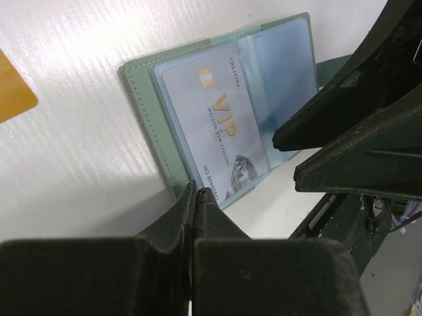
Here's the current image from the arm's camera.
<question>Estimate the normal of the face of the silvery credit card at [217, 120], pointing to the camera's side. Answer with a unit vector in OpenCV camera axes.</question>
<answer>x=0.57, y=0.06, z=-0.82</answer>
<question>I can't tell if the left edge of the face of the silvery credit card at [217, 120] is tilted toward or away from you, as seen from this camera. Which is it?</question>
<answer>Toward.</answer>
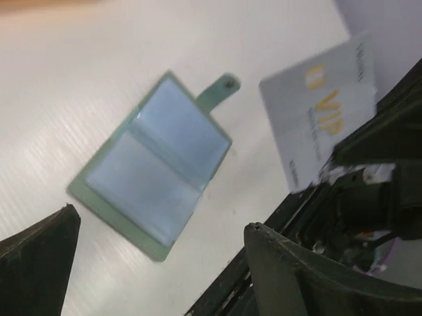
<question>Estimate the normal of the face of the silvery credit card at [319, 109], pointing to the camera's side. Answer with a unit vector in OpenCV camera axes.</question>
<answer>x=0.19, y=0.60, z=-0.78</answer>
